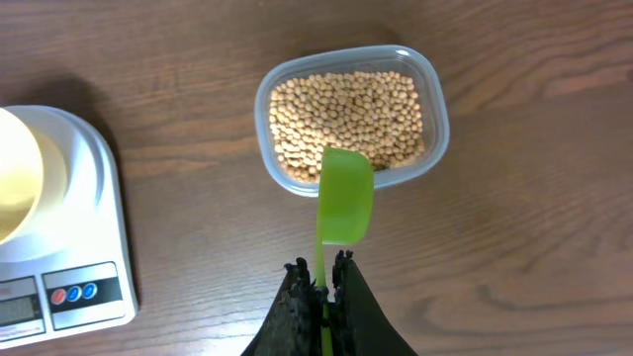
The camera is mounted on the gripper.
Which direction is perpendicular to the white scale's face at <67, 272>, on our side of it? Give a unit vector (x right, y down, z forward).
[0.08, 0.03, -1.00]
